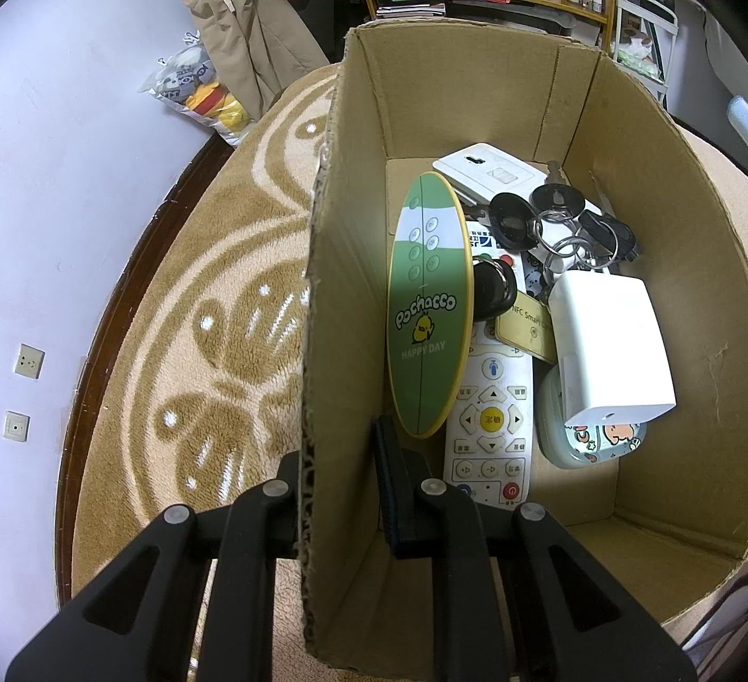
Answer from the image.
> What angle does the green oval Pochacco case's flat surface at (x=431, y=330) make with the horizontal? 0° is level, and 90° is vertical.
43 degrees
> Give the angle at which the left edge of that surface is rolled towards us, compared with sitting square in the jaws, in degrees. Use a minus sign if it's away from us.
-59
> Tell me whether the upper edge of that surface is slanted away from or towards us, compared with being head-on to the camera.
Away from us
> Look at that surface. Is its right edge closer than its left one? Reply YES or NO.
YES
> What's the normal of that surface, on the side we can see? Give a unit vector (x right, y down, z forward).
x=-0.81, y=-0.15, z=-0.56
